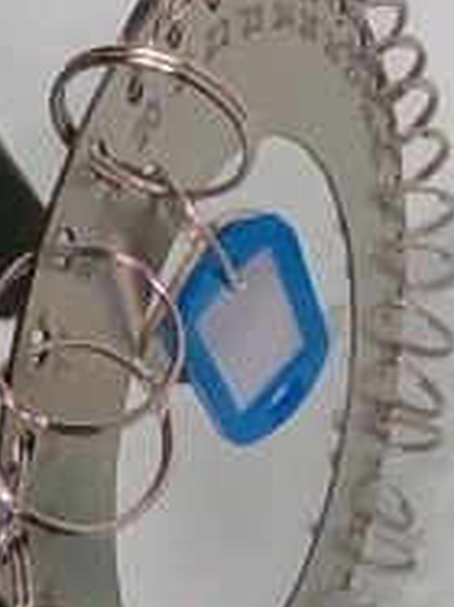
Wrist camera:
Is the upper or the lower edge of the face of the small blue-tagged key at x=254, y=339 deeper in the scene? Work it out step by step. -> Normal (right, down, forward): x=0.76, y=0.23, z=-0.60
Result: Lower.
